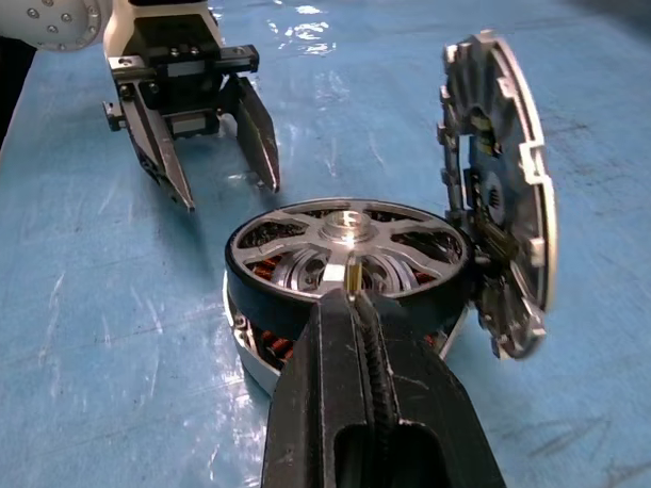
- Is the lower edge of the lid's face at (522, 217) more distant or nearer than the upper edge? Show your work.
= Normal (right, down, forward): [-0.99, 0.11, -0.02]
Result: More distant
